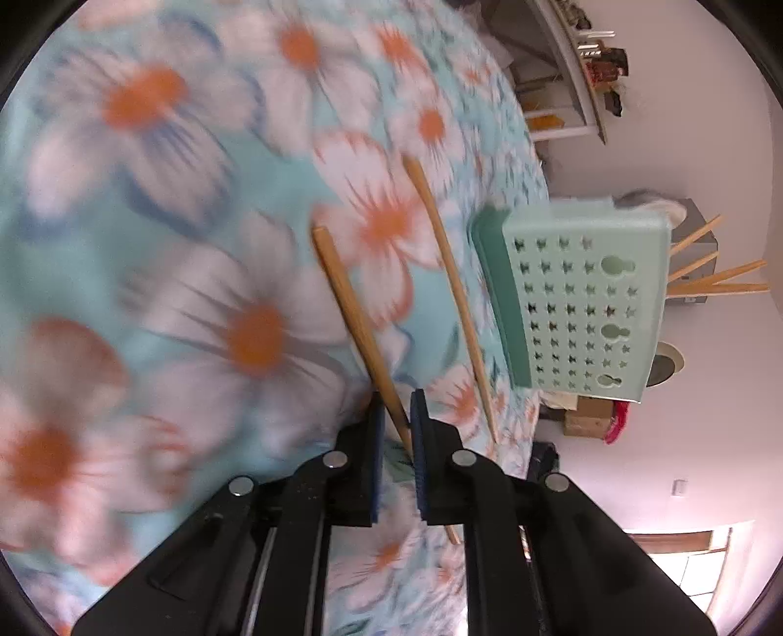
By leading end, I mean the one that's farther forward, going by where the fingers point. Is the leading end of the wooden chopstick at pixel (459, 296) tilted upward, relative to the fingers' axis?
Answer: No.
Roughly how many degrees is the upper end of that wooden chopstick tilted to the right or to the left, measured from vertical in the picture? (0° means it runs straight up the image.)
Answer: Left by 16°.
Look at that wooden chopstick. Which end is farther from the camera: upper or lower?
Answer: Lower.
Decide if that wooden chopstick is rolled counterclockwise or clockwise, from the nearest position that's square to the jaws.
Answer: CCW.
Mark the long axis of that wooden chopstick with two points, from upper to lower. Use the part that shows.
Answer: (410, 152) and (495, 444)
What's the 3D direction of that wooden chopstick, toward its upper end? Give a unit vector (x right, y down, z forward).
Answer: x=-0.36, y=-0.73, z=-0.58
